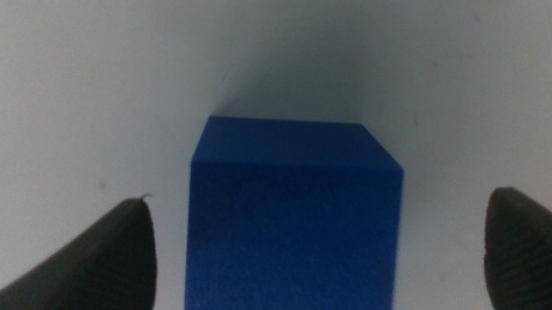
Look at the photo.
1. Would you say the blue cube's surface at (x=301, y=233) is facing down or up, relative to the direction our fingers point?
Up.
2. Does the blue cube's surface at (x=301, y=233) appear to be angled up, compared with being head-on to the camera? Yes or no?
No.
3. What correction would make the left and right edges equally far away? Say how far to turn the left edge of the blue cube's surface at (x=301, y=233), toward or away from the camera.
Turn it away from the camera by 3 deg.
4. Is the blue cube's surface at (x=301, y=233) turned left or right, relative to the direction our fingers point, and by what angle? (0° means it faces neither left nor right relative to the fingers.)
Right by 3 deg.
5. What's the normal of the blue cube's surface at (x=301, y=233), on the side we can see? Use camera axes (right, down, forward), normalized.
x=0.00, y=0.22, z=-0.98
